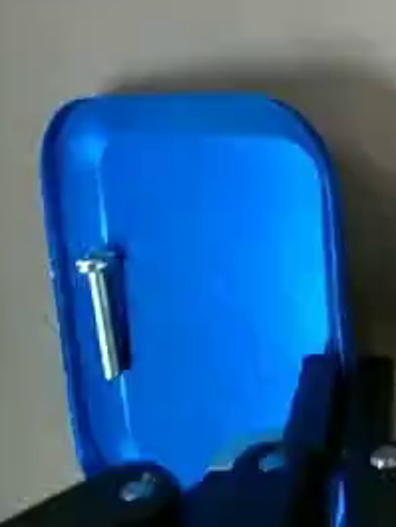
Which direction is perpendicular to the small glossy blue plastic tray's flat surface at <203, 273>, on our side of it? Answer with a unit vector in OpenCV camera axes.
[-0.53, 0.32, -0.78]

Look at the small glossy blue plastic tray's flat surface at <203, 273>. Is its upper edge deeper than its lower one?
No

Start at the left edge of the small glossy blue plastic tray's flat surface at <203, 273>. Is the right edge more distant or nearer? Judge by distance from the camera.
Nearer

